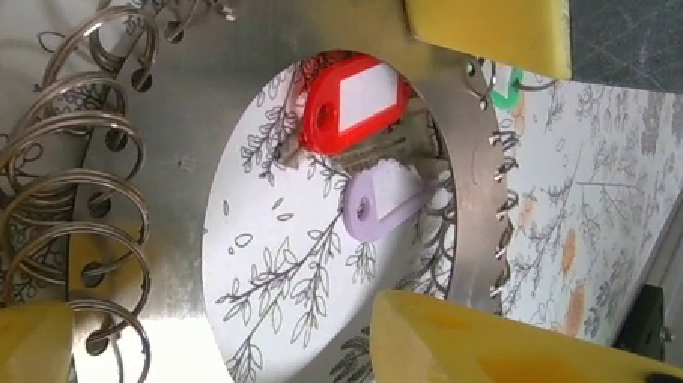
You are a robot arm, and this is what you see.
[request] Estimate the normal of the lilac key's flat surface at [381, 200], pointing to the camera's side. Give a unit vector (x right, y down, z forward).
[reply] x=0.81, y=0.18, z=-0.57
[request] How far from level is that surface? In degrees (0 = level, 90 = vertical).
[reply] 2 degrees.
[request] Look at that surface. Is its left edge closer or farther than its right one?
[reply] Closer.
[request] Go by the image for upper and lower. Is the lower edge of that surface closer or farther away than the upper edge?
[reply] Farther away.
